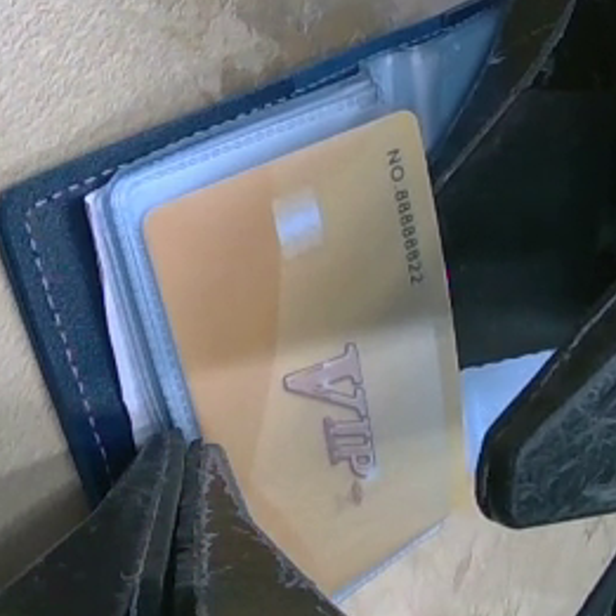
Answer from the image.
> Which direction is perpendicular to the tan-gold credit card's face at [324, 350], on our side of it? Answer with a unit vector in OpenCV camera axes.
x=0.57, y=0.23, z=-0.79
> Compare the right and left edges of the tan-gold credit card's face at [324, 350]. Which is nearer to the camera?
The left edge.
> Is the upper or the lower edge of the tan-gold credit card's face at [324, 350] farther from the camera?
The lower edge.
